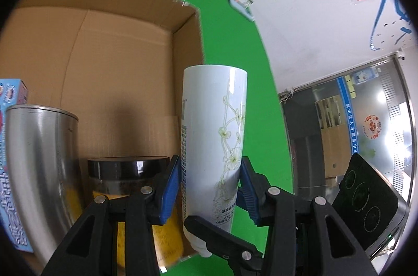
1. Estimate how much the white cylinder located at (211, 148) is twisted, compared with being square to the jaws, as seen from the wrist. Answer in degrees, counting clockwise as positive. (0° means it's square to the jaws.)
2
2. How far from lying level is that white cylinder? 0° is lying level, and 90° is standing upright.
17°
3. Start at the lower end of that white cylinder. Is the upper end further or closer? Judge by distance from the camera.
closer
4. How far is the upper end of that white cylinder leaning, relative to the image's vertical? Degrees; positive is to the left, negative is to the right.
-3
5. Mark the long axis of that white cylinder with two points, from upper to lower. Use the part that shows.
(215, 65) and (207, 231)
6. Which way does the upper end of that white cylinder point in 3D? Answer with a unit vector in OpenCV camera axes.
(0.04, -0.98, -0.19)
